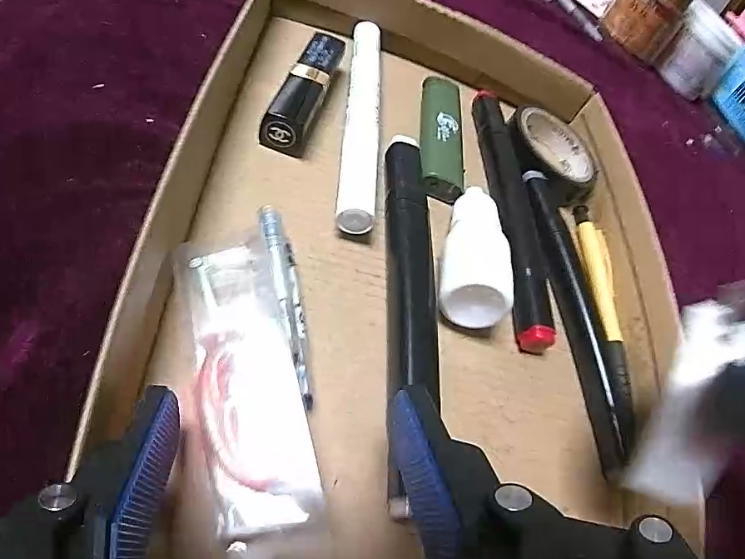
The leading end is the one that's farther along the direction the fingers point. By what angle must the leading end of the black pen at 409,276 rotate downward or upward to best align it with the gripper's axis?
turn it 43 degrees downward

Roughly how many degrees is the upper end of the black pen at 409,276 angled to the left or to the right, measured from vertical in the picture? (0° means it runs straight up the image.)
2 degrees to the left

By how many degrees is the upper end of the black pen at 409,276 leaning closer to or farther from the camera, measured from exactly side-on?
33 degrees farther from the camera

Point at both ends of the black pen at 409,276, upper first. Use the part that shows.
401,137 and 411,415

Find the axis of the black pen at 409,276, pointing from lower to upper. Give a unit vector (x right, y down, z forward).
(0.01, -0.86, 0.51)

